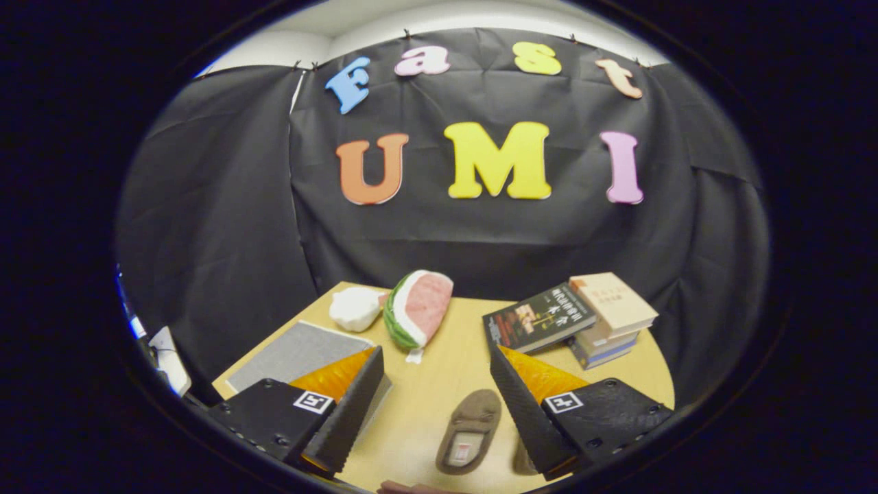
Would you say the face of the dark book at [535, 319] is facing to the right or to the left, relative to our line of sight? Left
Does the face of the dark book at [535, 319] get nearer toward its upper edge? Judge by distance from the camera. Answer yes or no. No
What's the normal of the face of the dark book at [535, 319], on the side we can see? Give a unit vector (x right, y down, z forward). x=-0.47, y=-0.82, z=-0.34
